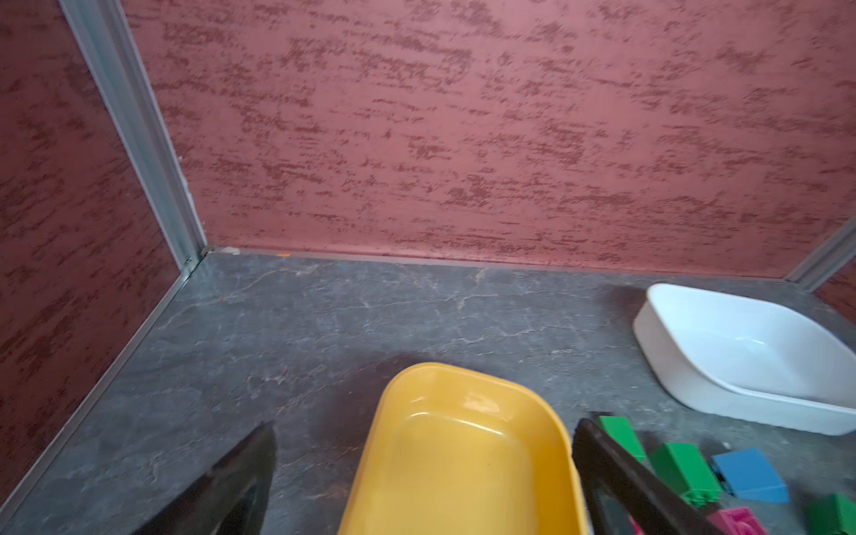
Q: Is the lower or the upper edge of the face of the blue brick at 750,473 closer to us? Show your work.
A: Normal (right, down, forward): [-0.41, -0.76, -0.50]
Result: lower
